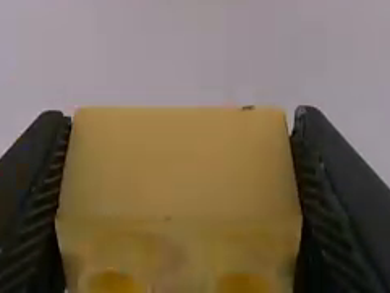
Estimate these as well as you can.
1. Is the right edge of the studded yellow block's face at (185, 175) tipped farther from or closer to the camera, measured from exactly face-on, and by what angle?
1 degree farther
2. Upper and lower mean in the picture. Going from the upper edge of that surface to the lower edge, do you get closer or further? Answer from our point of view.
closer
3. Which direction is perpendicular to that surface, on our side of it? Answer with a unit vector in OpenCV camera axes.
(0.02, -0.62, -0.79)
